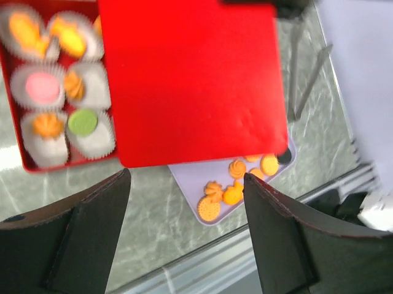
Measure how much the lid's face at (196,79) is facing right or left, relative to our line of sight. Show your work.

Normal (right, down, forward): [-0.16, 0.07, -0.98]
Result: 10° left.

